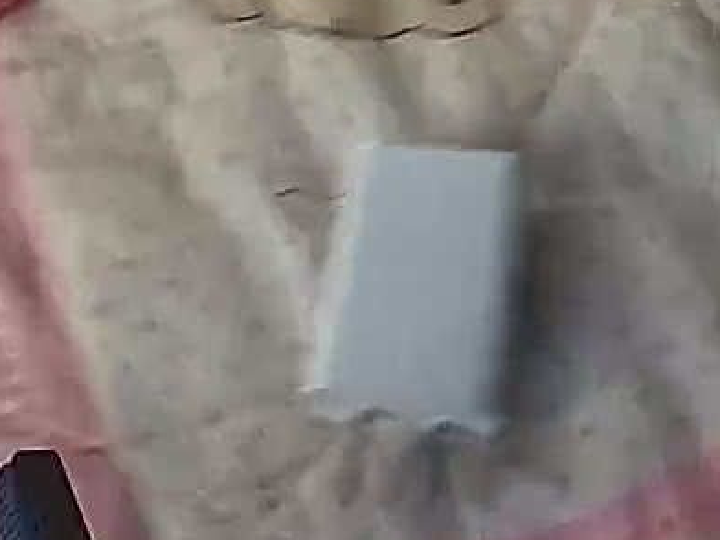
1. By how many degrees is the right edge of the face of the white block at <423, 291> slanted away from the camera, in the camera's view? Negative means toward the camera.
-1
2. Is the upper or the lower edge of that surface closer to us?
Lower
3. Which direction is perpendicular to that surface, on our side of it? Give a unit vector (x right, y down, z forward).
[-0.08, -0.32, -0.95]
